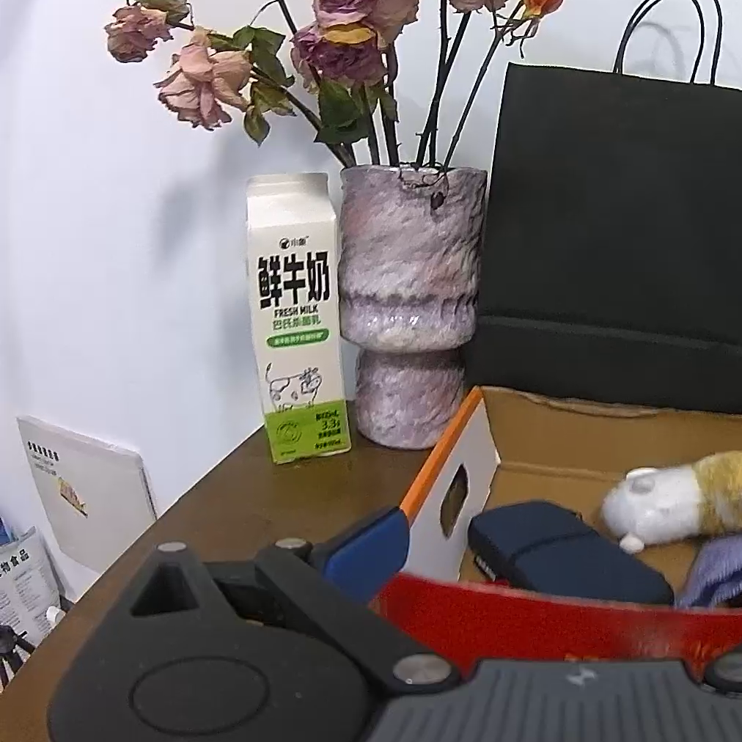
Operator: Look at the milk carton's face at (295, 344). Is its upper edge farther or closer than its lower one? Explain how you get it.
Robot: Normal (right, down, forward): [0.25, 0.31, -0.92]
Result: Closer
